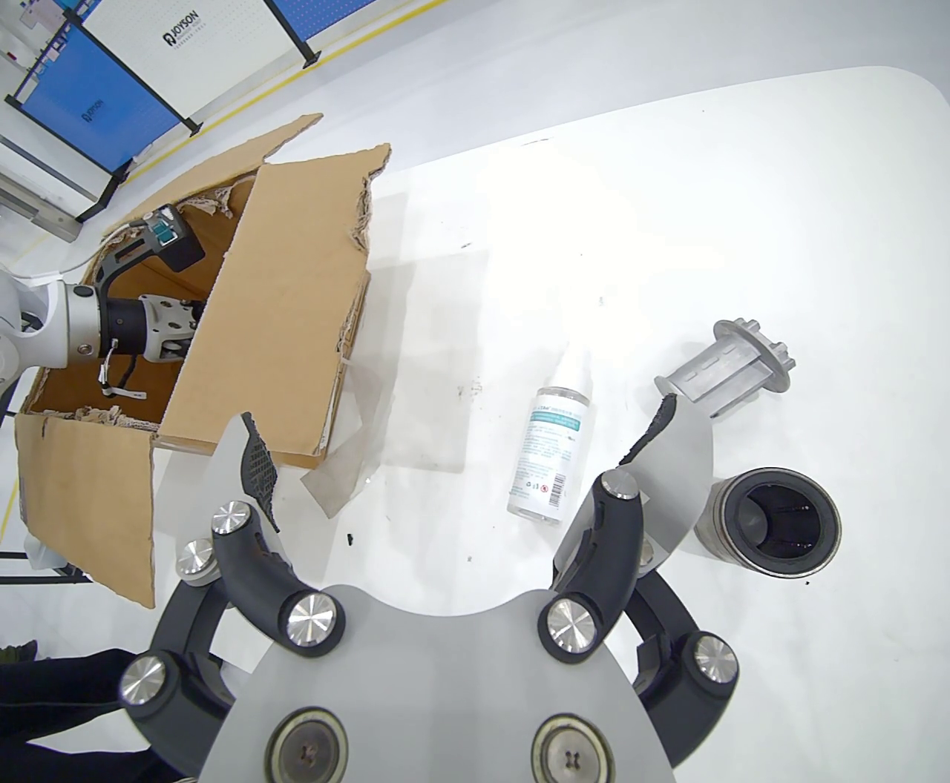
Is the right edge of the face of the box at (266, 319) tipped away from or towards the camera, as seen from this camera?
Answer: Towards the camera.
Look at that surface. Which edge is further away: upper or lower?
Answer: The upper edge.
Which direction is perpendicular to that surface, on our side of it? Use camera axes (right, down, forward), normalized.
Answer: x=-0.23, y=-0.29, z=-0.93
